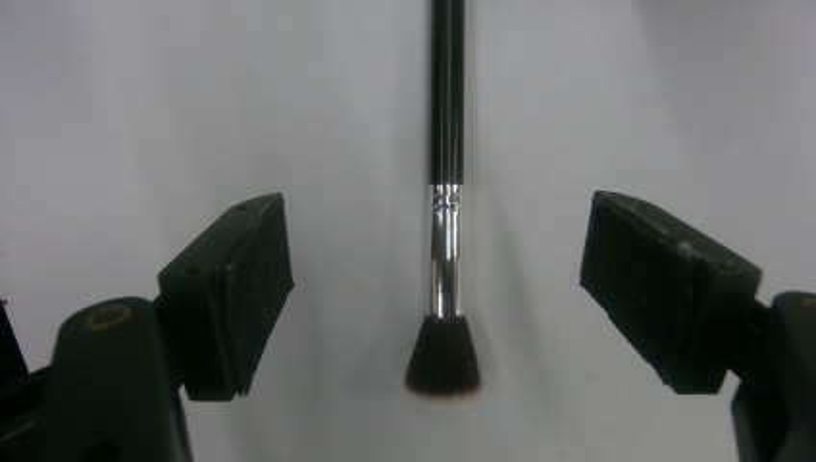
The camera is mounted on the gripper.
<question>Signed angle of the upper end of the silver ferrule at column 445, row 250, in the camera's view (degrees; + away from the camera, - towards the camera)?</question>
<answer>2</answer>
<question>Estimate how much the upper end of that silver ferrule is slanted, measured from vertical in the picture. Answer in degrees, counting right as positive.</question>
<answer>1</answer>
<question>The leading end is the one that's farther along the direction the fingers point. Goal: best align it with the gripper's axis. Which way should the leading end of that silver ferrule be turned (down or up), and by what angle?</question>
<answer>Turn it 67° down.</answer>
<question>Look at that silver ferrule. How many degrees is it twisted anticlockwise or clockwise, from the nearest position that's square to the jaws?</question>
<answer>2° clockwise.</answer>
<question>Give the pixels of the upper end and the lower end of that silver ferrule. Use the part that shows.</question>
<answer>column 447, row 185 and column 444, row 316</answer>
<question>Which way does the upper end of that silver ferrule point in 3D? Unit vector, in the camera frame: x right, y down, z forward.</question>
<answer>(0.03, -1.00, 0.08)</answer>
